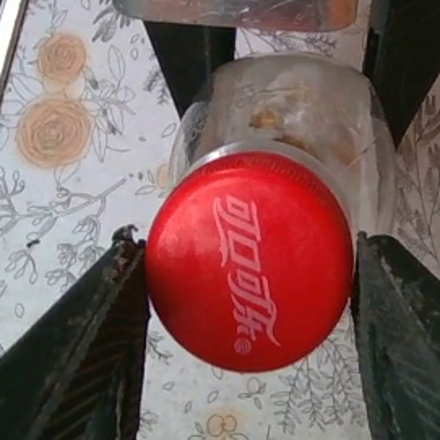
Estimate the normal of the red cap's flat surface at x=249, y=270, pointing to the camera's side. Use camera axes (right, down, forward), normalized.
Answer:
(-0.11, 0.33, -0.94)
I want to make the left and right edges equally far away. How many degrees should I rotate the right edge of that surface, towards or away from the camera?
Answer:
Turn it 4 degrees away from the camera
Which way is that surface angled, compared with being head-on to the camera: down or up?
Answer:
Down
